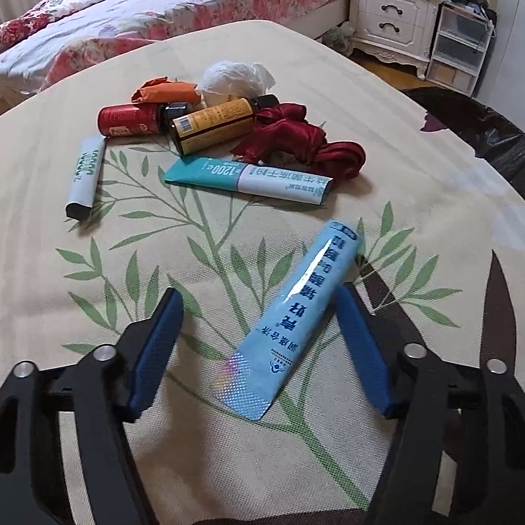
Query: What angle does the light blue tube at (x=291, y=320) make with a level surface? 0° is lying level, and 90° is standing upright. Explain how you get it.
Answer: Ends: lower (x=232, y=410); upper (x=345, y=224)
Axis, upper to lower (right, down, forward): [-0.53, 0.81, -0.26]
Up: [-0.04, -0.49, -0.87]
Result: 8°.
